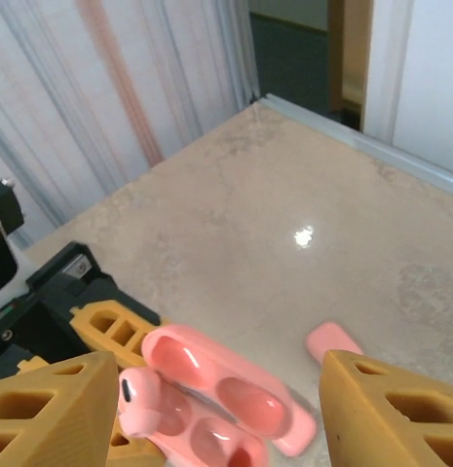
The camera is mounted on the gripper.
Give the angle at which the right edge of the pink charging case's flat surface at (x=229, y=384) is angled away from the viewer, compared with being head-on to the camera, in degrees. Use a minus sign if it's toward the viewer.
-21

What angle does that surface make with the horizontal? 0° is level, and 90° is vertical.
52 degrees.

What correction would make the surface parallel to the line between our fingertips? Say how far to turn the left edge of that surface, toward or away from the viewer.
Turn it toward the viewer by 19 degrees.

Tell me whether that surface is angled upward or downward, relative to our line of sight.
Down.

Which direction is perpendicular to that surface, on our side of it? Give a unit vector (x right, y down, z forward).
[-0.31, 0.21, -0.93]

